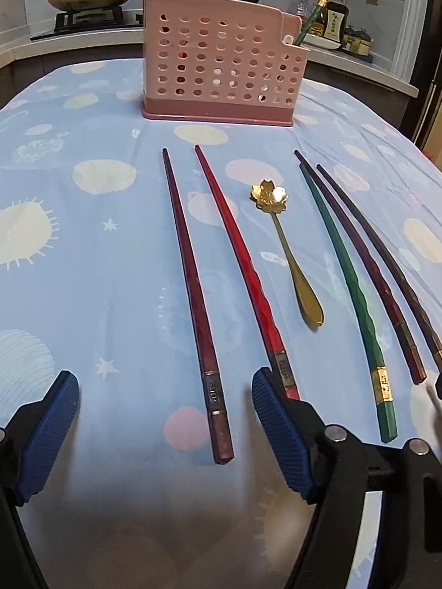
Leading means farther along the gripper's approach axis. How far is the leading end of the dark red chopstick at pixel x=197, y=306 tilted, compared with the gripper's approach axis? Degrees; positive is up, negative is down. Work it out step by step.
Ends: upper x=163, y=149; lower x=225, y=463
Axis, lower to upper (right, down, forward): x=-0.21, y=-0.81, z=0.55
Fingers: x=-0.19, y=-0.28, z=0.94
Result: 38
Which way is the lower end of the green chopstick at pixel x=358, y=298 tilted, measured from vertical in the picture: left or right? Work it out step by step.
Ends: lower x=390, y=441; upper x=300, y=163
Result: right
